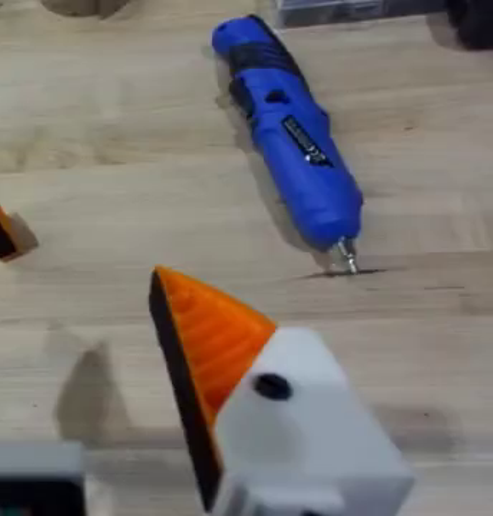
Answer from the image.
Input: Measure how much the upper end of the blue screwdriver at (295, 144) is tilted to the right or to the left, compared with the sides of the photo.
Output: 24° left
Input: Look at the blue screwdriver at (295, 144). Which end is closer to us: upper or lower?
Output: Lower
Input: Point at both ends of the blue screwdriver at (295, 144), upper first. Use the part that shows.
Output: (236, 14) and (354, 274)
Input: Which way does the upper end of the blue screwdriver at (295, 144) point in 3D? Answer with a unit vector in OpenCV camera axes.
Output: (-0.31, -0.91, 0.28)
